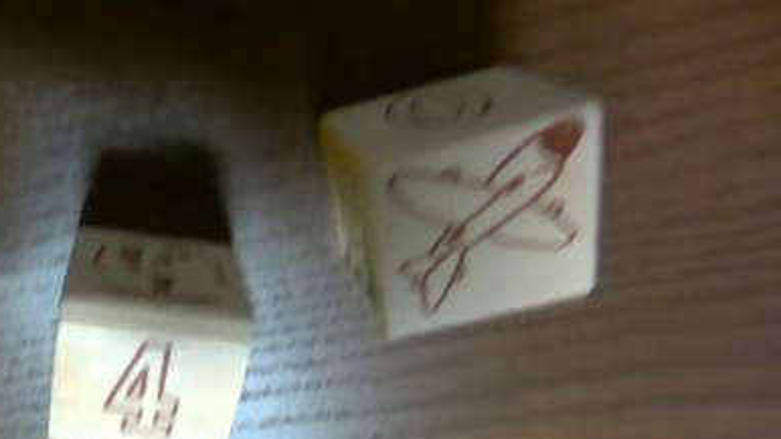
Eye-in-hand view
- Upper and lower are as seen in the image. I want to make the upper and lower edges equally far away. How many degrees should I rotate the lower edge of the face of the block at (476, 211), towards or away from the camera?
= turn it 20° towards the camera
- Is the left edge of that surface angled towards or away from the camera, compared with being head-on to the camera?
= towards
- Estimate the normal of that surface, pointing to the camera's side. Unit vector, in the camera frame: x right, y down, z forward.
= x=0.31, y=0.33, z=-0.89
